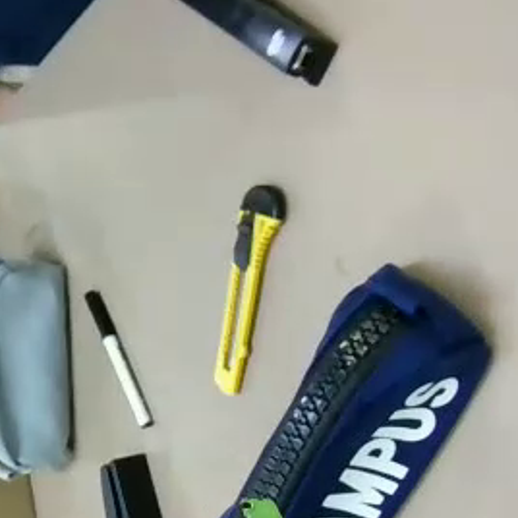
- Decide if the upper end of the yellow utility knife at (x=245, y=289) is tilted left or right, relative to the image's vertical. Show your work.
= Ends: upper (x=264, y=185); lower (x=223, y=392)
Result: right
